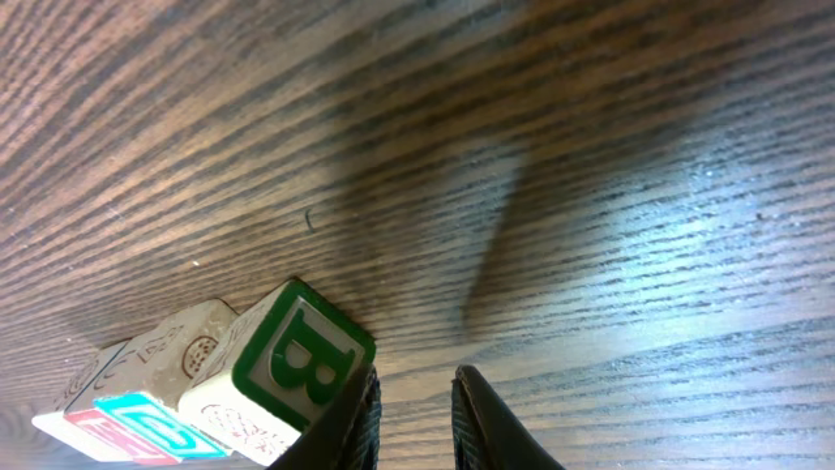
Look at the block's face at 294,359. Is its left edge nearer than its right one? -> yes
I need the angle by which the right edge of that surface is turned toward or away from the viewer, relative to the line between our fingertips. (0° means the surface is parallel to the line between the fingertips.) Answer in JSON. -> {"direction": "away", "degrees": 35}
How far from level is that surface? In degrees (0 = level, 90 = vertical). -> 80 degrees
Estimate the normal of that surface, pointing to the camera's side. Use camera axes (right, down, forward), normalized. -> x=0.59, y=-0.35, z=-0.73
